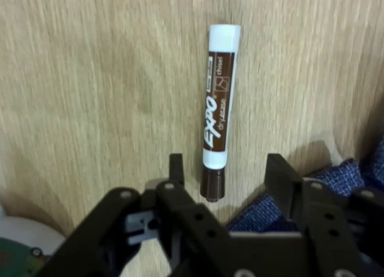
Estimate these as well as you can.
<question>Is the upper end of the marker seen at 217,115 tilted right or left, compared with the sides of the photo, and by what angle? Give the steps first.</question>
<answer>Ends: upper 224,24; lower 211,201
Result: 4 degrees right</answer>
